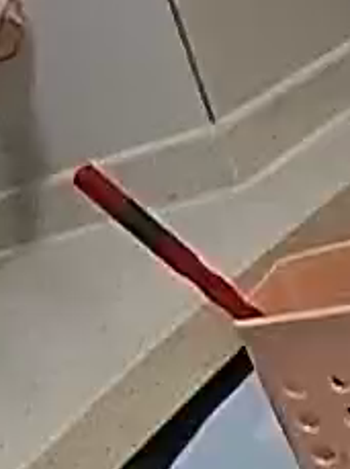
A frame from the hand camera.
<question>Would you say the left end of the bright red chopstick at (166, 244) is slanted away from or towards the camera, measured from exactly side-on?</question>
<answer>towards</answer>
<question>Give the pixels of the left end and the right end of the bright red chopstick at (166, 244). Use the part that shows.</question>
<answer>(77, 169) and (255, 320)</answer>
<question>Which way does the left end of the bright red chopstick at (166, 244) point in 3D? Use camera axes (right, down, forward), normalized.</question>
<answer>(-0.74, -0.62, -0.24)</answer>
